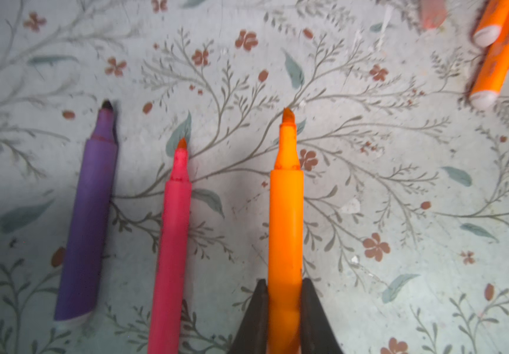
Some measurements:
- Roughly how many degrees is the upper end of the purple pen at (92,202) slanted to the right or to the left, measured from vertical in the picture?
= 9° right.
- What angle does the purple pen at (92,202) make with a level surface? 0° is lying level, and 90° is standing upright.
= 0°.
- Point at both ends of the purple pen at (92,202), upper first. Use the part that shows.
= (107,100) and (74,320)
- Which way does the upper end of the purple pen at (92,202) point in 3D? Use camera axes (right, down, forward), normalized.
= x=0.05, y=-0.99, z=0.13
